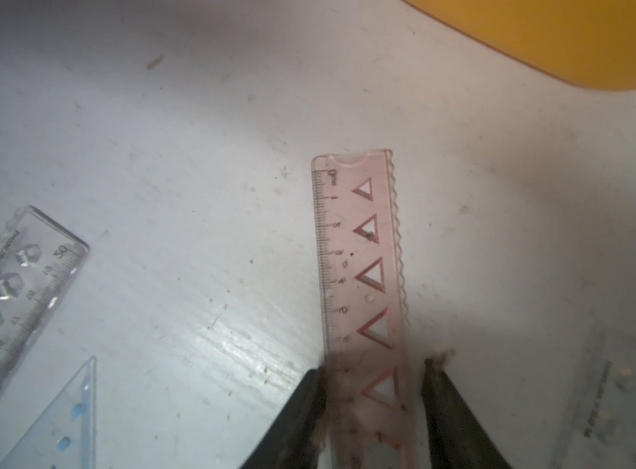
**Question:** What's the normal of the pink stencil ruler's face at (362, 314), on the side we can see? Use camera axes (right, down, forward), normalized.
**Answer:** [-0.18, -0.06, -0.98]

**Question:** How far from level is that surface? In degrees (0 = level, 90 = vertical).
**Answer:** 1 degree

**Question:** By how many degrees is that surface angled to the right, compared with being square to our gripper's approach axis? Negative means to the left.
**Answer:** 1

